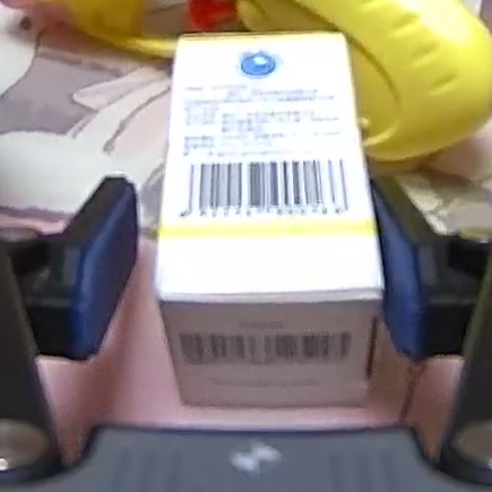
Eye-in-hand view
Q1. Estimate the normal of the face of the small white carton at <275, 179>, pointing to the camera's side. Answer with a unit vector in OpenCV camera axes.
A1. x=-0.03, y=-0.59, z=-0.80

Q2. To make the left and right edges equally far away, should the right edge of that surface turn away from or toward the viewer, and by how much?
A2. Turn it away from the viewer by 1°

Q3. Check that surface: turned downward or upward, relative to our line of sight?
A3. Upward

